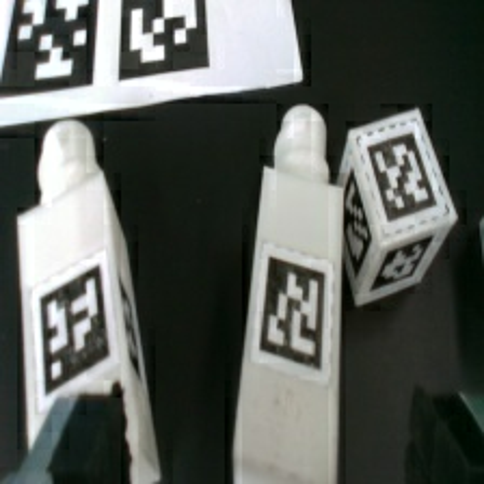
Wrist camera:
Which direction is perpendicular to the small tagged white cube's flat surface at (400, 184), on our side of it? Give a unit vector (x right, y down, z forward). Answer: x=0.02, y=-0.48, z=-0.88
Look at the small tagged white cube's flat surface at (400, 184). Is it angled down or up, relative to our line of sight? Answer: Up
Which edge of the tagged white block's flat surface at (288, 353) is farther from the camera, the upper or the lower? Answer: Upper
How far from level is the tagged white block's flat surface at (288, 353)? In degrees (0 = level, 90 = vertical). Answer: 3 deg
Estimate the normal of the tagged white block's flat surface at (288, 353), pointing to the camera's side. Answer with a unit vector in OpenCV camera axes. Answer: x=-0.02, y=-0.52, z=-0.86
